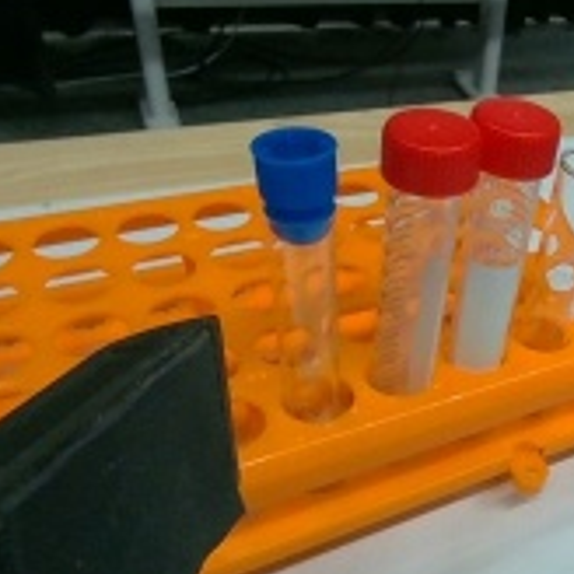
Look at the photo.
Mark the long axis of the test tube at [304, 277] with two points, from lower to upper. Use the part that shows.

[313, 422] and [294, 127]

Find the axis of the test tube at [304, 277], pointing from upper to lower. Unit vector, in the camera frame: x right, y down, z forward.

[0.06, 0.74, 0.67]

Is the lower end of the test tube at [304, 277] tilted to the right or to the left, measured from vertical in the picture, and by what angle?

Right by 4°.

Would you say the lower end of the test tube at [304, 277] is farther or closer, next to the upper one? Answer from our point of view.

Farther.

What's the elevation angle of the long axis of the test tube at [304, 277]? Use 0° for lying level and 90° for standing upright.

85°.

